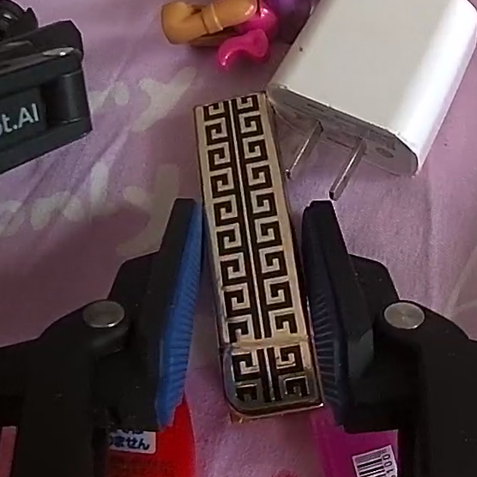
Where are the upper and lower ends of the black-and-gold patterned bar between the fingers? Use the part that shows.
[229, 97] and [278, 414]
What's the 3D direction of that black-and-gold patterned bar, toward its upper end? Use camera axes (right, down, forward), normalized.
x=-0.13, y=-0.94, z=0.32
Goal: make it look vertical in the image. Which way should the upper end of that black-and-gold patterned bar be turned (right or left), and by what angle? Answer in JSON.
{"turn": "right", "degrees": 9}
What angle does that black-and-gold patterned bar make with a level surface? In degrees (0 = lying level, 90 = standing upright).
0°
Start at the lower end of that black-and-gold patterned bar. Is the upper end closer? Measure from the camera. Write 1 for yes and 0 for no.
0
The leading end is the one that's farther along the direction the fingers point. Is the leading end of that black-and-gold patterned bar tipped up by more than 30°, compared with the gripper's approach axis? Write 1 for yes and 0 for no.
1
